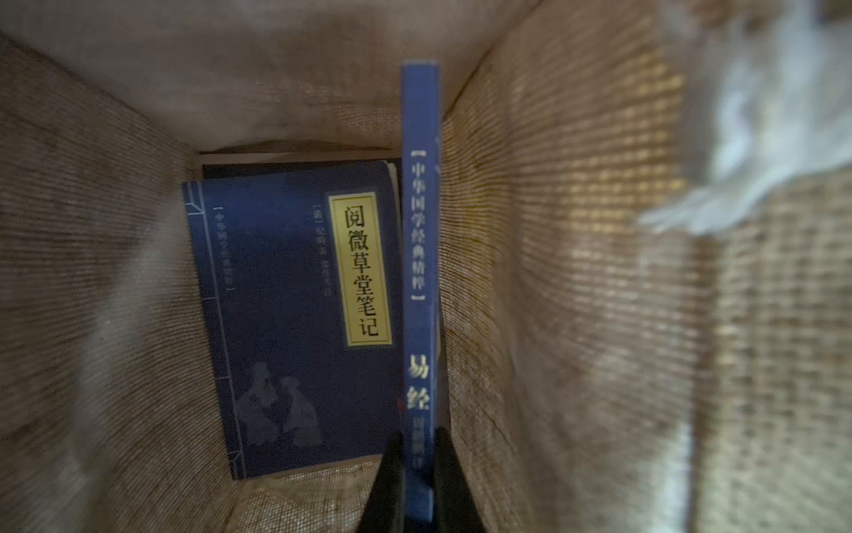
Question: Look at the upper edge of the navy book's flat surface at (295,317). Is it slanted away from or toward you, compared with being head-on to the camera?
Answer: Toward

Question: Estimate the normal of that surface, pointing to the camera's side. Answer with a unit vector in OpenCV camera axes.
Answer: (0.15, 0.13, -0.98)

